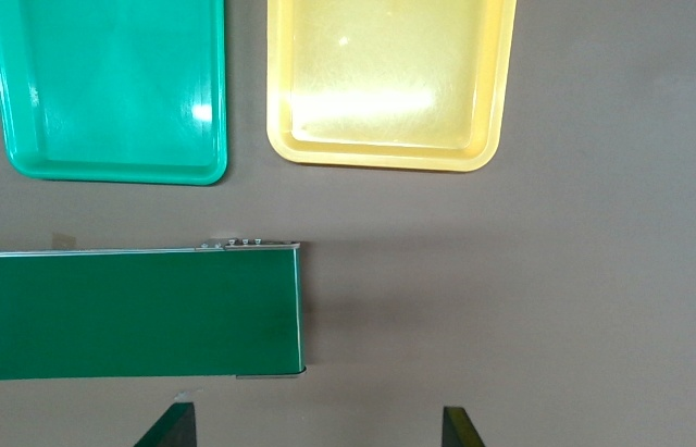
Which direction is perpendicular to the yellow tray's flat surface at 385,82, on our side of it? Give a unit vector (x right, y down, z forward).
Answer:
x=0.01, y=0.15, z=-0.99
